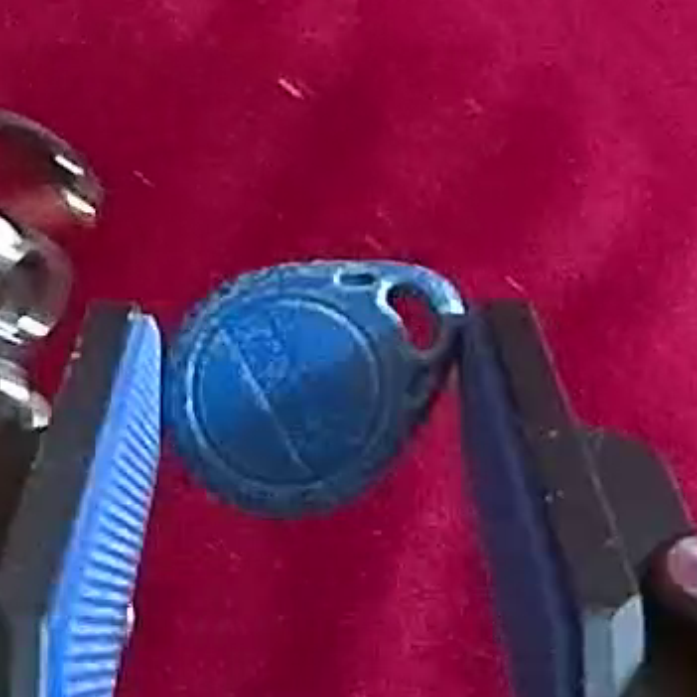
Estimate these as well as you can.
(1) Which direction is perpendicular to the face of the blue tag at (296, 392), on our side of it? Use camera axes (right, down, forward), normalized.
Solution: [0.06, -0.06, -1.00]
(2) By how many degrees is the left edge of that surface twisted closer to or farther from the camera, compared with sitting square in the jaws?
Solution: Closer to the camera by 2 degrees
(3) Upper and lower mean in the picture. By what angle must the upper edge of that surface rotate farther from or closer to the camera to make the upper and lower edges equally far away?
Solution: Turn it closer to the camera by 1 degree
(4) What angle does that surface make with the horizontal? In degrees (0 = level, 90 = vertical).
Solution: 9 degrees
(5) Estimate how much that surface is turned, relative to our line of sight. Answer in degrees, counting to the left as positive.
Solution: -1
